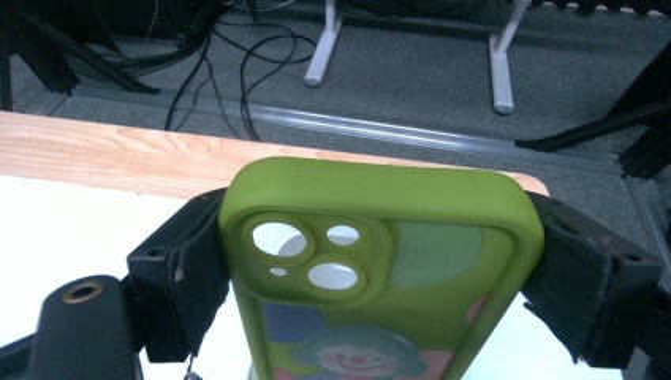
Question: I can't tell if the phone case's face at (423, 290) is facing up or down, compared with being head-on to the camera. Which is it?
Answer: down

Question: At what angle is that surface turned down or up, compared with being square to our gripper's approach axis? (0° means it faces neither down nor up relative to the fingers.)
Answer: down by 18 deg

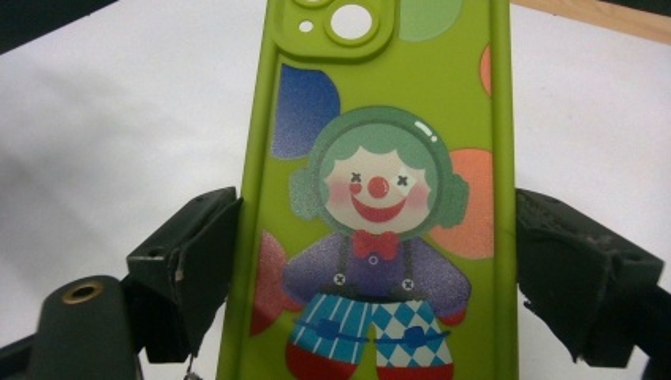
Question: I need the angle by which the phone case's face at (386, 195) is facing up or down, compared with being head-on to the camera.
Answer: up by 10 deg

